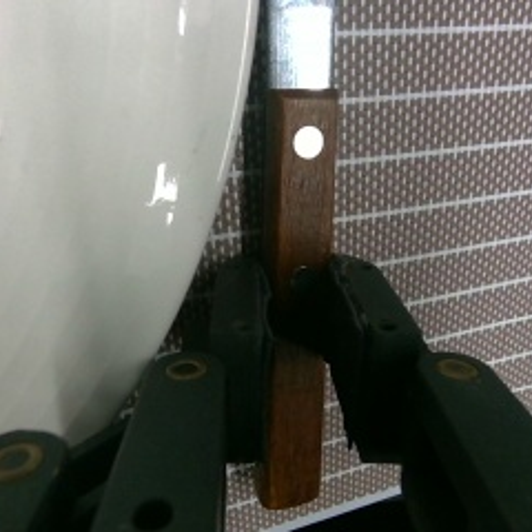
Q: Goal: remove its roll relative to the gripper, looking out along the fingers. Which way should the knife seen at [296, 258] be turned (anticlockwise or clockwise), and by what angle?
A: 0°
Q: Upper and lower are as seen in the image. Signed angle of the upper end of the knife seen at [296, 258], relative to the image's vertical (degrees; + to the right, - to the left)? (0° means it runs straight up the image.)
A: 2
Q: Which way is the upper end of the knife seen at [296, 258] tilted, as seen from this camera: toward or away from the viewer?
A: Toward the viewer
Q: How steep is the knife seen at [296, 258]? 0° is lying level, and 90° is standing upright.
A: 4°
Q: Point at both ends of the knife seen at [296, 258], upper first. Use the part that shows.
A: [304, 0] and [288, 510]
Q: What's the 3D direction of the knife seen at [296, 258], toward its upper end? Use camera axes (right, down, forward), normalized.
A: [0.01, -0.96, -0.29]
